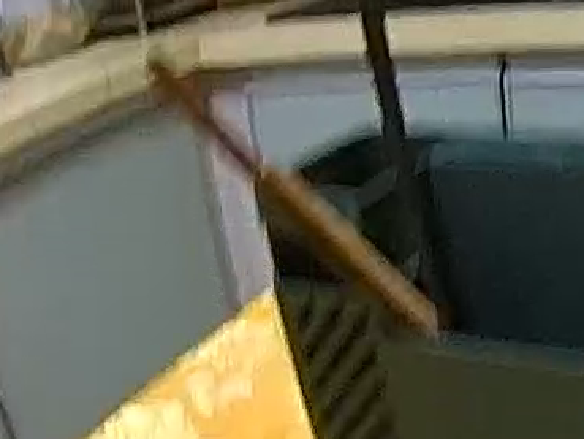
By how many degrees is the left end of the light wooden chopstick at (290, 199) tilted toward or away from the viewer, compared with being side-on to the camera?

0°

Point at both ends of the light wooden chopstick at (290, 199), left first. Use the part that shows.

(148, 63) and (440, 330)

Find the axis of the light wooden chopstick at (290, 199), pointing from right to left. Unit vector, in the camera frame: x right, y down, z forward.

[-0.76, -0.65, -0.01]

